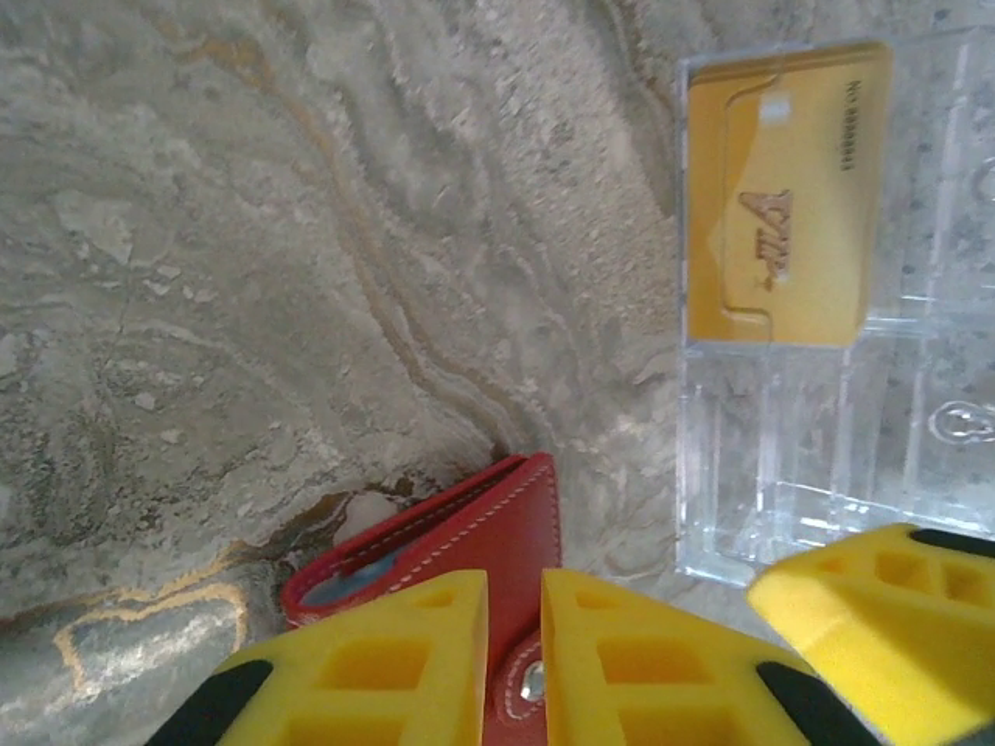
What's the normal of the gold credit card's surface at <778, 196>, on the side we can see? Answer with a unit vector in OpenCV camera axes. x=-0.47, y=0.32, z=-0.82
